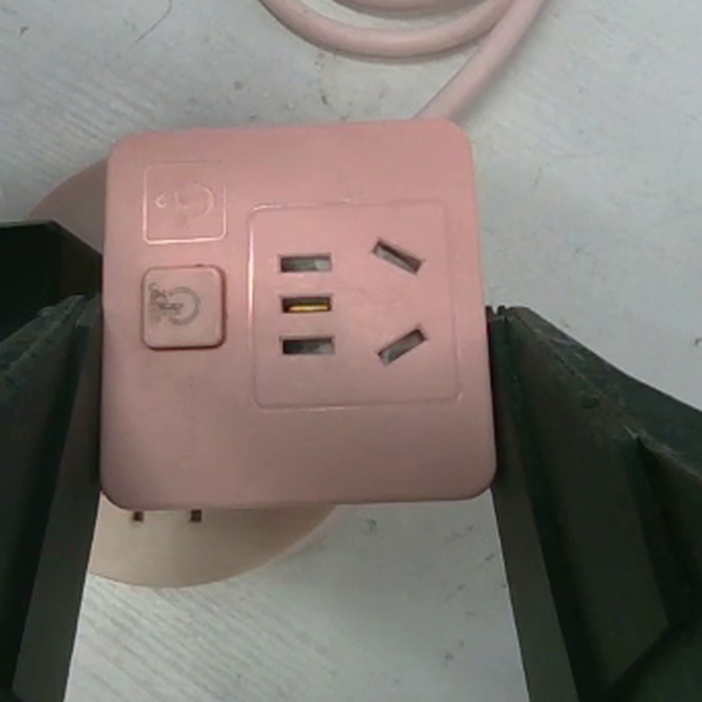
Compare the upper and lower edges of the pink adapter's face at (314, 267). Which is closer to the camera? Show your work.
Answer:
Normal (right, down, forward): [-0.02, -0.07, -1.00]
Result: lower
